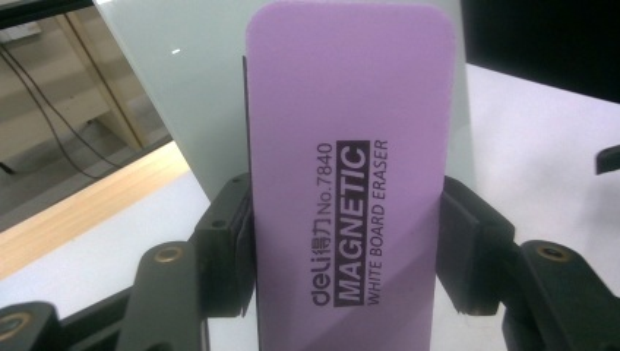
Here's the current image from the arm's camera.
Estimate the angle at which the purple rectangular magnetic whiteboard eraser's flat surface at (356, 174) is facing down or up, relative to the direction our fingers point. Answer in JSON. {"direction": "up", "degrees": 8}
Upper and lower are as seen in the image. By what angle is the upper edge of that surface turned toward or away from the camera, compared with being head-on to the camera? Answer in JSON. {"direction": "toward", "degrees": 11}
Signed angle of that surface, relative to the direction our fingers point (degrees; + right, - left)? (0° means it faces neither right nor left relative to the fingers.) 3
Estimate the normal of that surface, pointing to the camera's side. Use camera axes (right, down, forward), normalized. x=0.06, y=0.19, z=-0.98
